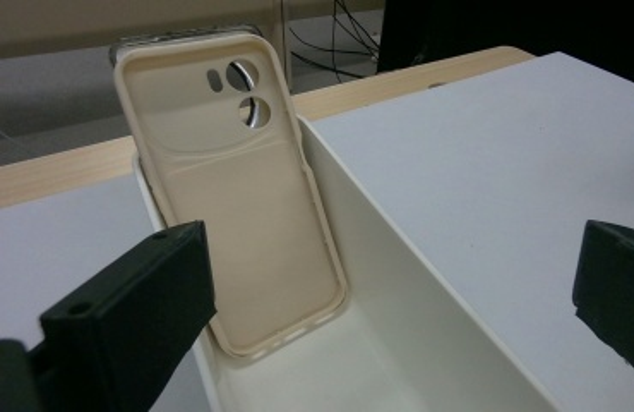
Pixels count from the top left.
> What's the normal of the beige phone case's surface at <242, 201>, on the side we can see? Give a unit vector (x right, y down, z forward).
x=0.36, y=0.05, z=-0.93
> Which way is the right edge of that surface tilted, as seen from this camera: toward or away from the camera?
away
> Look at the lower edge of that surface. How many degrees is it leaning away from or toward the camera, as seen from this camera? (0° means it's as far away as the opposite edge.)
2 degrees away
